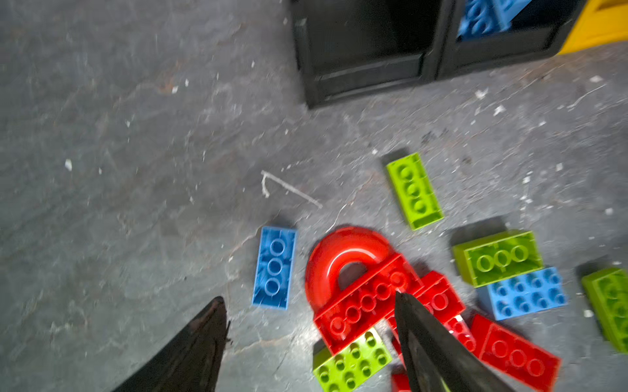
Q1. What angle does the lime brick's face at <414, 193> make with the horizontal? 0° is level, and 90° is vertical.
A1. 0°

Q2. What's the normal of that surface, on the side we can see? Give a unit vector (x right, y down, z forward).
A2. (0.01, -0.06, -1.00)

